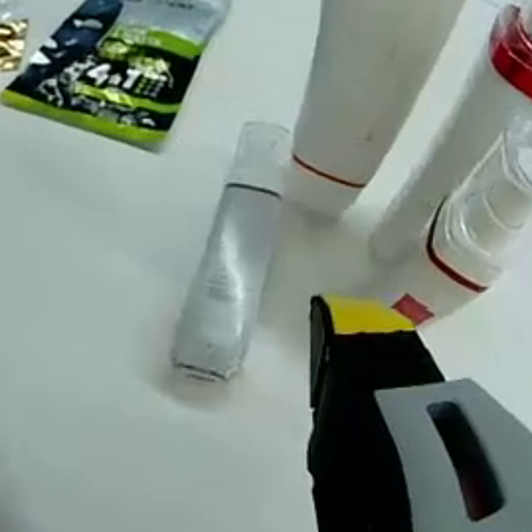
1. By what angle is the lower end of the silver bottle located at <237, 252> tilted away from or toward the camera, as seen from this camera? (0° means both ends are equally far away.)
28 degrees toward
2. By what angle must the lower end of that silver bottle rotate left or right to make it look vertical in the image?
turn it 14 degrees right
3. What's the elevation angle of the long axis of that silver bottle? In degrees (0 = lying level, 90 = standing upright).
1 degree
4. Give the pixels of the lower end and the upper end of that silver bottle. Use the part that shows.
<200, 378> and <264, 123>
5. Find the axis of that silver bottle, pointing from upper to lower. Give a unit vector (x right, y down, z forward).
[-0.17, 0.90, -0.41]
